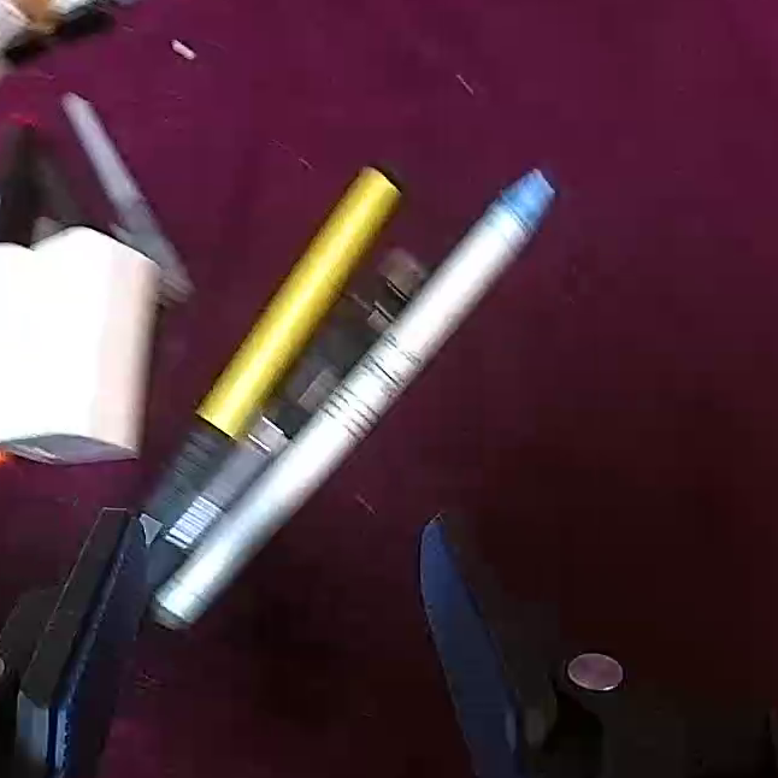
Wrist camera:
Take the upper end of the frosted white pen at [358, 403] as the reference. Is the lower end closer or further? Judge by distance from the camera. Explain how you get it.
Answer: Ends: lower [160, 622]; upper [546, 177]
Axis, upper to lower (right, down, forward): (-0.64, 0.74, -0.21)
Result: closer
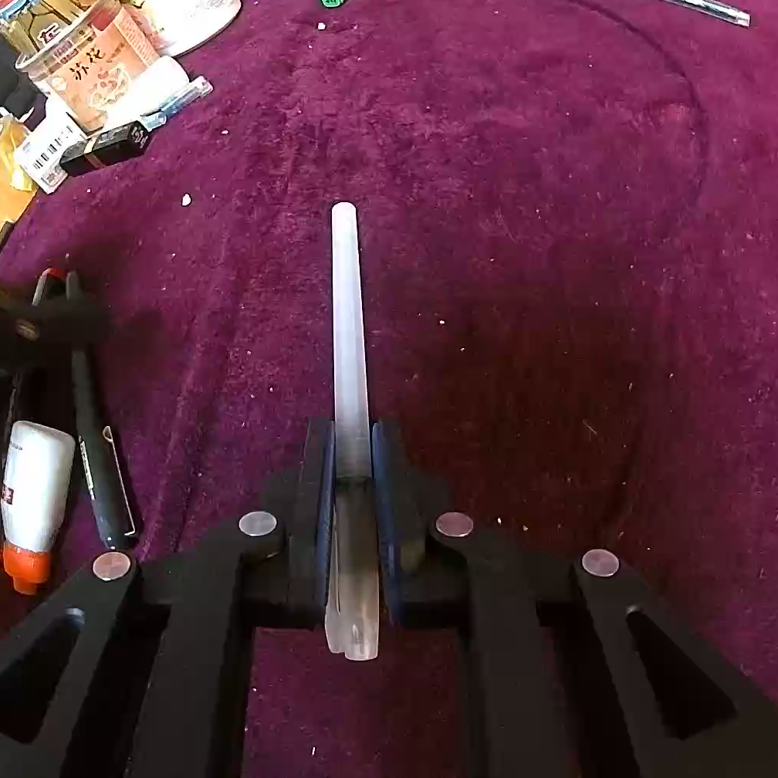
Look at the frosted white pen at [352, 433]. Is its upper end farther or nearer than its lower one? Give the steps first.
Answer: Ends: upper [344, 203]; lower [359, 659]
Axis, lower to upper (right, down, forward): (-0.07, -0.92, 0.39)
Result: farther
